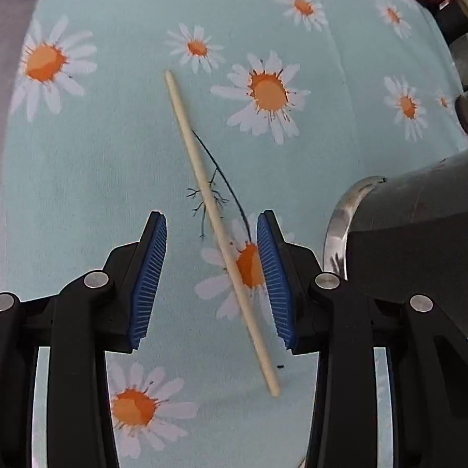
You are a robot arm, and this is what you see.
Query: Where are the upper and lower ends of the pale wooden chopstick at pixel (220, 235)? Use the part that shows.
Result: (167, 70) and (278, 396)
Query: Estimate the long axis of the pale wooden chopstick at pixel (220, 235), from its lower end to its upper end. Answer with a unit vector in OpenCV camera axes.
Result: (-0.32, -0.95, -0.07)
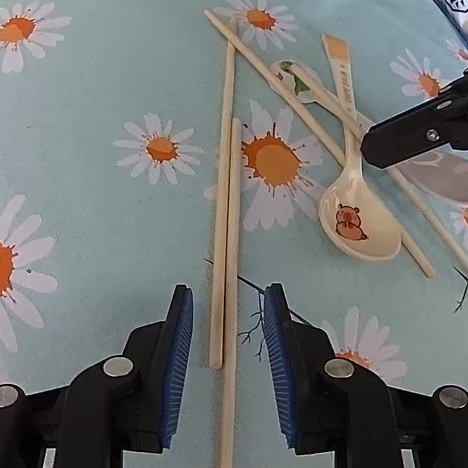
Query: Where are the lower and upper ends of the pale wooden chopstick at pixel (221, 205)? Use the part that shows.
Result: (214, 368) and (230, 42)
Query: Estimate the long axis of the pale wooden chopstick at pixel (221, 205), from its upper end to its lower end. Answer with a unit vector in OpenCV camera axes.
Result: (-0.03, 0.94, -0.33)
